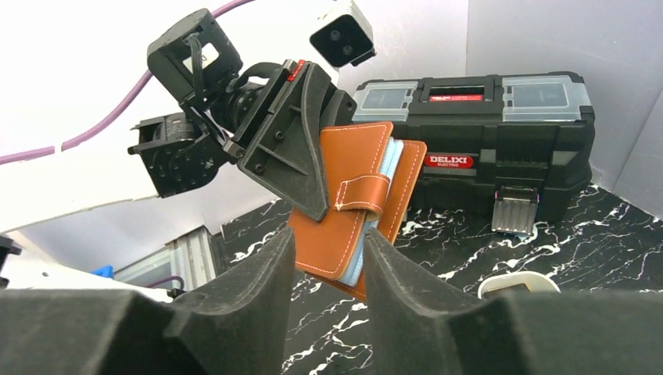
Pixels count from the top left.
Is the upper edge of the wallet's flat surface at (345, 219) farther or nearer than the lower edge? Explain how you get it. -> Normal (right, down, forward): x=-0.65, y=-0.39, z=-0.65
Result: farther
